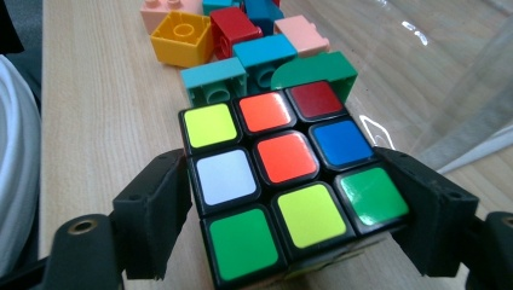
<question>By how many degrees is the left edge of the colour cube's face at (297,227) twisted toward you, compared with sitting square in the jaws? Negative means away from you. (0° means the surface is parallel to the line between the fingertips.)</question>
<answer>3</answer>
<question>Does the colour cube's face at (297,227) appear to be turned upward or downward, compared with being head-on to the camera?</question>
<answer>Upward</answer>
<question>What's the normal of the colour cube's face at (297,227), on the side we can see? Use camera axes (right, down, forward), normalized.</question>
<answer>x=0.06, y=-0.52, z=-0.85</answer>
